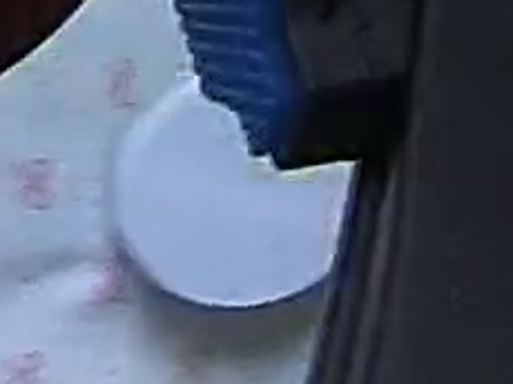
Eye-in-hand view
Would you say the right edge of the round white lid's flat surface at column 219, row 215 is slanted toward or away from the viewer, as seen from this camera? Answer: Away from the viewer
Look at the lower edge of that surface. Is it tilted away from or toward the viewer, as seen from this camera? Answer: Away from the viewer
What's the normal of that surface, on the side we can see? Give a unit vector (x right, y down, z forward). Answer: x=0.23, y=0.13, z=-0.97
